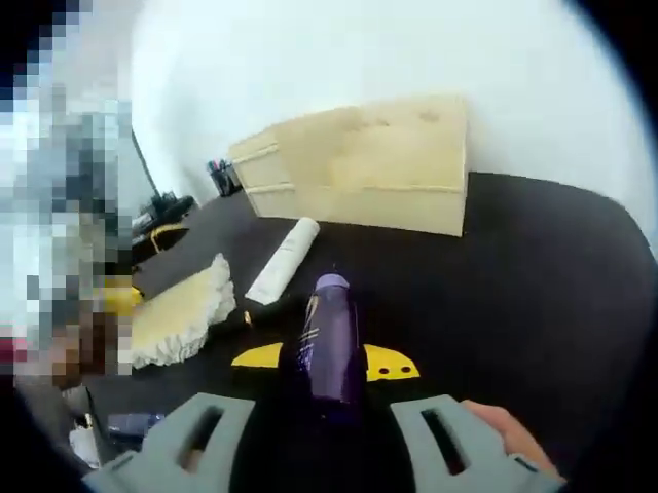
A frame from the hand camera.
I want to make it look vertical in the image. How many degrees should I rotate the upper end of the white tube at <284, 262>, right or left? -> Turn it left by 34°
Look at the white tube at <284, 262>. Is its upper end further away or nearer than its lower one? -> Further away
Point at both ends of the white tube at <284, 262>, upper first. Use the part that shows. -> <314, 220> and <256, 304>
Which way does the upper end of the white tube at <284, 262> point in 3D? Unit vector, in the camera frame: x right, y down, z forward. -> [0.46, -0.75, 0.47]
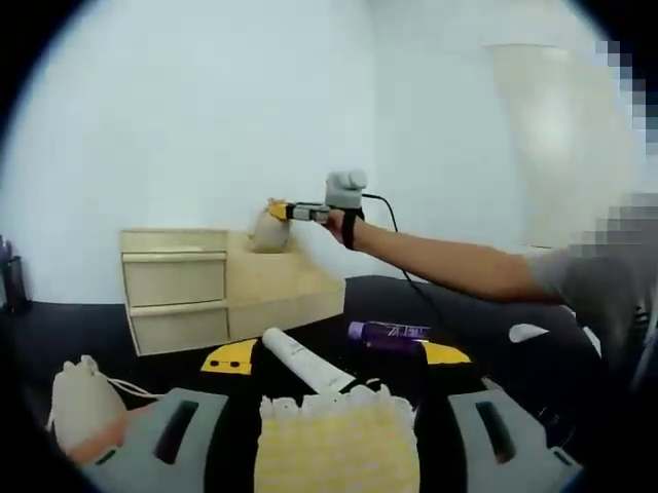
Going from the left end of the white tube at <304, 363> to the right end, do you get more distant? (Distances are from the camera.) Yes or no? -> No
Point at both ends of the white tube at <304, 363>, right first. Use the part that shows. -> <345, 391> and <265, 332>
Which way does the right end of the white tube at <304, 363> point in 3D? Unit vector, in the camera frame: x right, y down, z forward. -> [0.78, 0.30, -0.54]
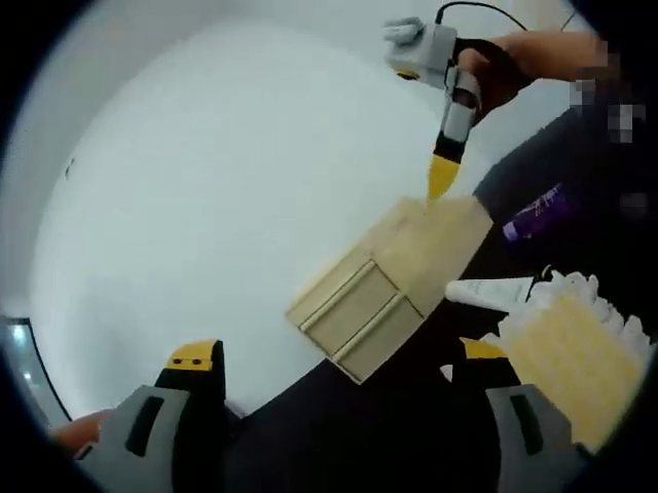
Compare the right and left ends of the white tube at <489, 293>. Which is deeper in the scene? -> Left
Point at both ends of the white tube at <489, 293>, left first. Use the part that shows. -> <446, 290> and <531, 296>
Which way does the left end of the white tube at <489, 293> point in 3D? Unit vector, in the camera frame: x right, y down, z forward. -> [-0.34, 0.07, 0.94]
